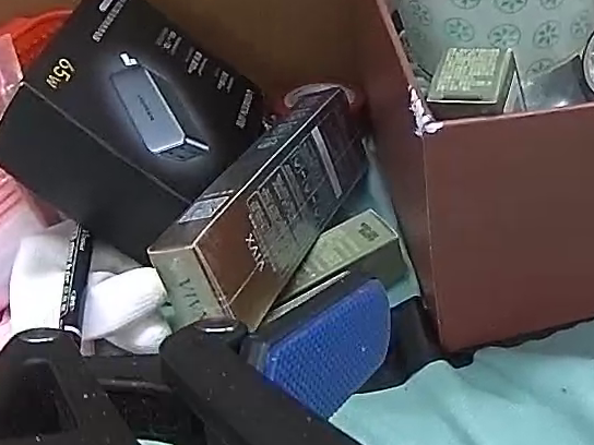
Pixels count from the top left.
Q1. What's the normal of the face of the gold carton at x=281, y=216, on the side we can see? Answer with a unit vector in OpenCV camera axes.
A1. (0.83, -0.20, -0.52)

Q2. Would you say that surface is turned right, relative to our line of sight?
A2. Yes

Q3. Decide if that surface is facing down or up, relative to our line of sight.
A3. Up

